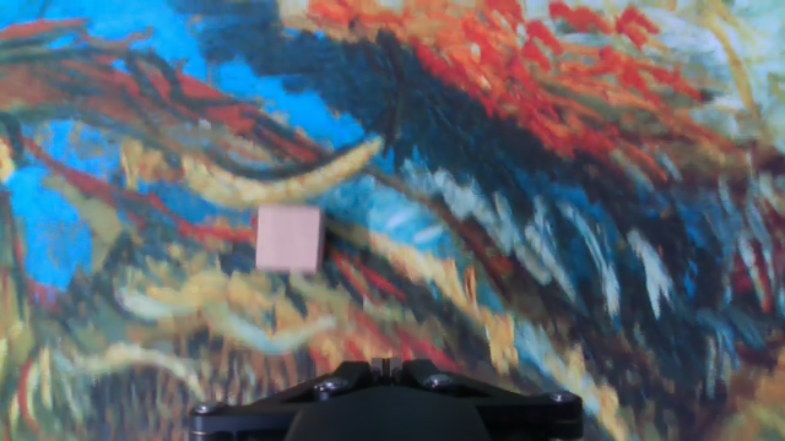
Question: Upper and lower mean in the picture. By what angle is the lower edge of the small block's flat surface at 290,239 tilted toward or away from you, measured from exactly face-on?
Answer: 6 degrees away from me

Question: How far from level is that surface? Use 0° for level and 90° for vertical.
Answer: 1 degree

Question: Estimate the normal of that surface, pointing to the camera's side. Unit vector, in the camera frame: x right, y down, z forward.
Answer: (0.02, 0.06, -1.00)

